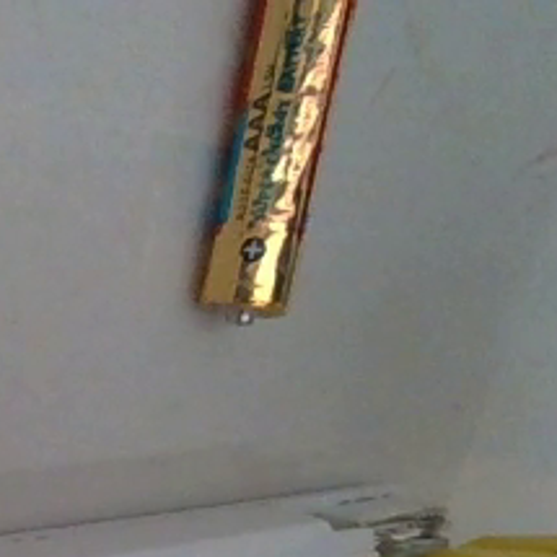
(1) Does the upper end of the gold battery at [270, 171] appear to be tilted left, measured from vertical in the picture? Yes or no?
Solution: No
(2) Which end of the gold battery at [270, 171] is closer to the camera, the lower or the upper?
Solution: The lower end
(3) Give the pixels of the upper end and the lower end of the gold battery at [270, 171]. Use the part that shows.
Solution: [304, 0] and [240, 322]
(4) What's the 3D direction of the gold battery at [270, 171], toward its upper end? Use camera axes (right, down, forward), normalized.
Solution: (0.14, -0.98, 0.13)
